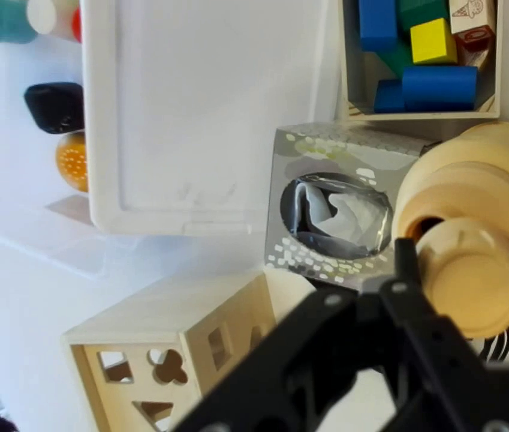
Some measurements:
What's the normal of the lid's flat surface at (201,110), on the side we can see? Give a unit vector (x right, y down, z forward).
x=0.18, y=0.33, z=-0.93

